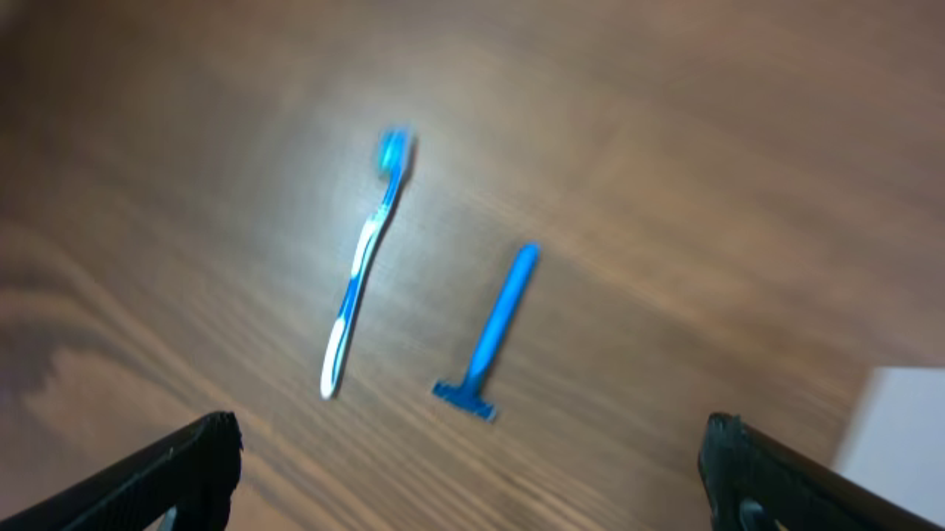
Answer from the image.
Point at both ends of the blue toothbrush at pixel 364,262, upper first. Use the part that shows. 408,131 and 319,398
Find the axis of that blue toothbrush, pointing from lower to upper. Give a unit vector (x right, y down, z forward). [0.28, -0.95, 0.15]
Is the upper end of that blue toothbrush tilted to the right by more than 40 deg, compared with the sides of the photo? no
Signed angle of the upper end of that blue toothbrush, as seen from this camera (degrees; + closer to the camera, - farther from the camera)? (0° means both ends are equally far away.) -6
